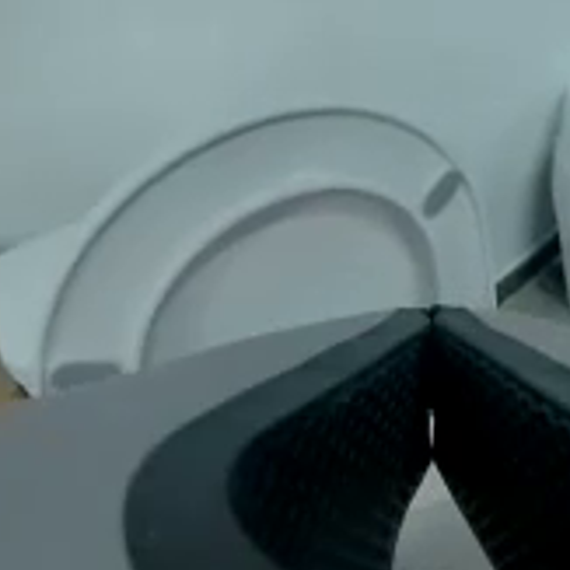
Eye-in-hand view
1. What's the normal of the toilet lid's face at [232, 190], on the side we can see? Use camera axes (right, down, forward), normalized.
x=0.42, y=0.45, z=-0.79
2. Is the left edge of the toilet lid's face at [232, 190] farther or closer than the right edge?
Closer
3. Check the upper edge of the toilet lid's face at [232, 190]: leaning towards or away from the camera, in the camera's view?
Towards
